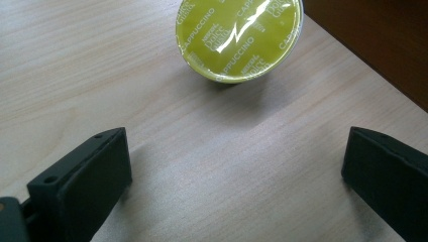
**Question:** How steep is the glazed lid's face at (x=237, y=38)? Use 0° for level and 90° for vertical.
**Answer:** 29°

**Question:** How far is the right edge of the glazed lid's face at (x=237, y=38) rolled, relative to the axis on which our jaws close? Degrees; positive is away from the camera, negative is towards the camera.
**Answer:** -16

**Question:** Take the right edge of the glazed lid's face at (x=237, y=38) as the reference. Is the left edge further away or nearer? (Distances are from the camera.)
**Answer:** Further away

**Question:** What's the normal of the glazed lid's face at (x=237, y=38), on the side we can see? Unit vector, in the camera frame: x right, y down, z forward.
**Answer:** x=-0.27, y=-0.02, z=-0.96

